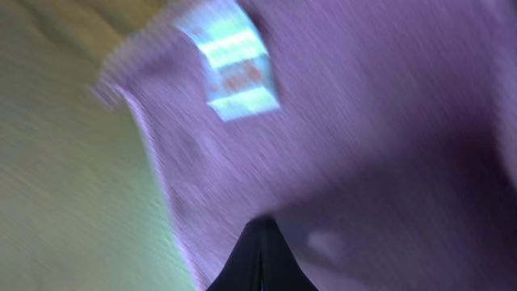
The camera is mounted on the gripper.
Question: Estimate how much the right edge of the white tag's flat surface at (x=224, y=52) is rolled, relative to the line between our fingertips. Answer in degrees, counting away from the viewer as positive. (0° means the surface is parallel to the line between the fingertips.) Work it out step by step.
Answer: Normal (right, down, forward): x=-0.42, y=0.09, z=-0.90
Line between the fingertips: x=1.00, y=0.01, z=0.00
Result: -25

